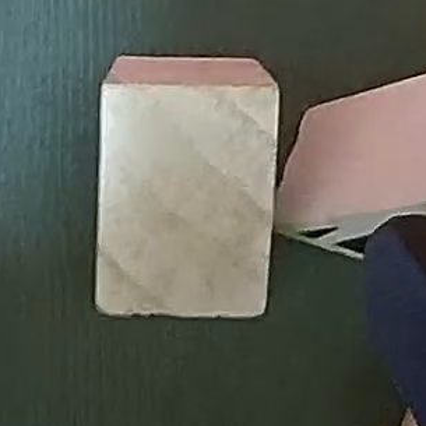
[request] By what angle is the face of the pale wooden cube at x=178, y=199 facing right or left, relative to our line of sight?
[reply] Right by 1 deg.
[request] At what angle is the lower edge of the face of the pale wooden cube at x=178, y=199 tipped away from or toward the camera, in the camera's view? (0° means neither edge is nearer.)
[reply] Away by 15 deg.
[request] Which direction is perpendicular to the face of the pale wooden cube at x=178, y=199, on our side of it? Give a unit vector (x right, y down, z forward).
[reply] x=0.06, y=0.28, z=-0.96
